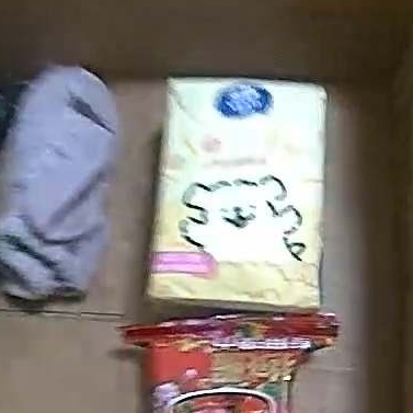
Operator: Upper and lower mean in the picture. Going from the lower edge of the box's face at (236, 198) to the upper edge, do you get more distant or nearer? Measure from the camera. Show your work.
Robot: Normal (right, down, forward): [-0.06, -0.30, -0.95]
Result: More distant.
